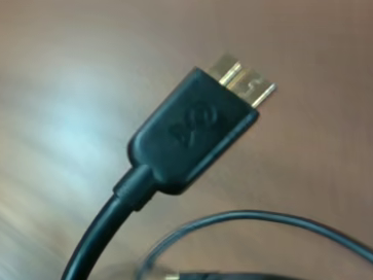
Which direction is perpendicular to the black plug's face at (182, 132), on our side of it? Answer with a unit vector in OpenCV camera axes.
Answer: (0.07, -0.19, -0.98)
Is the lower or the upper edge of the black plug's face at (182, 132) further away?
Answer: the upper edge
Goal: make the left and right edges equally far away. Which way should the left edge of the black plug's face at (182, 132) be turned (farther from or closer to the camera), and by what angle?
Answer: turn it 3° farther from the camera
